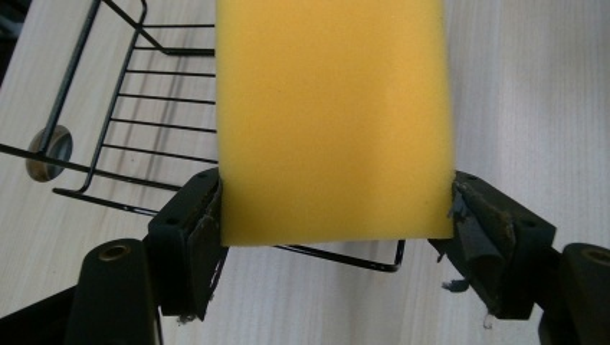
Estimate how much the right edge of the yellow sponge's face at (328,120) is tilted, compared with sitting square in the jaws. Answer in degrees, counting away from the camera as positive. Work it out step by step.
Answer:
Normal (right, down, forward): (-0.02, -0.03, -1.00)
Line between the fingertips: (1.00, 0.01, 0.00)
Result: -1
